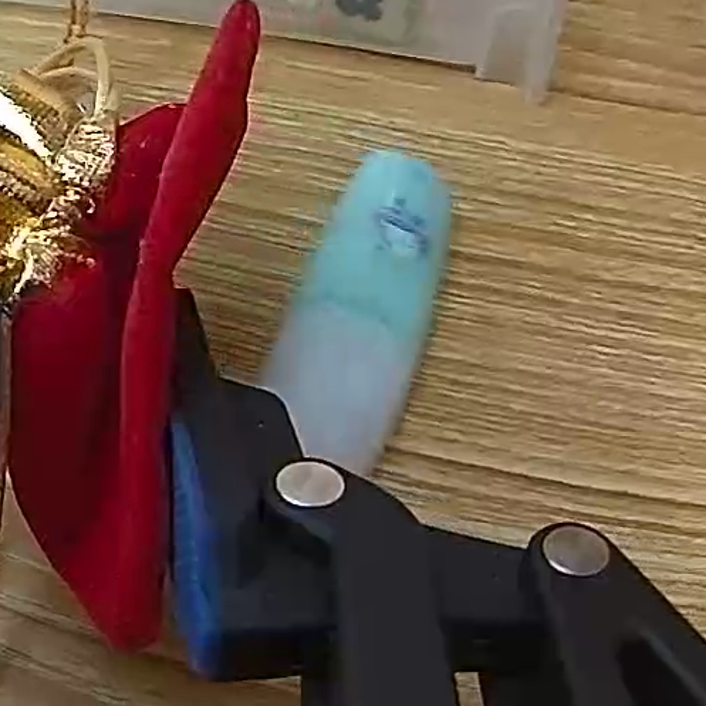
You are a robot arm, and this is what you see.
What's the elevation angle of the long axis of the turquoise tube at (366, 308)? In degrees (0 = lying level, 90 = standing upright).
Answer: 1 degree
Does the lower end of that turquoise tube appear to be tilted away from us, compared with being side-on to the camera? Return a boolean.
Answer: false
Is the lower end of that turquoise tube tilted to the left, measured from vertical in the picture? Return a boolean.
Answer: true
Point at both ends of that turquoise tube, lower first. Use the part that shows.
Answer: (319, 462) and (405, 151)
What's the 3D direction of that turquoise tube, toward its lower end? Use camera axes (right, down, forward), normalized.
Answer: (-0.22, 0.78, -0.58)
